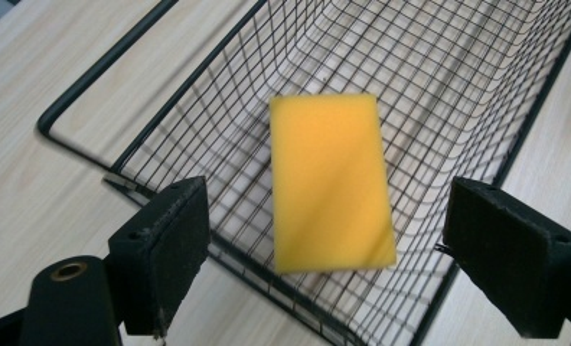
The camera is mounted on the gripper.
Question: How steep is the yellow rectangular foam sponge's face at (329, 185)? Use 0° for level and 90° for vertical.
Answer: 1°

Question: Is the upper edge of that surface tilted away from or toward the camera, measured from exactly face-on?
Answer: Away

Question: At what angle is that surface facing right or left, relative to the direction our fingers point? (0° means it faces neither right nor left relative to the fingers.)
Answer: 4° right

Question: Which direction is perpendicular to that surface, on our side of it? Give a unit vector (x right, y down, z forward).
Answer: (0.01, -0.27, -0.96)

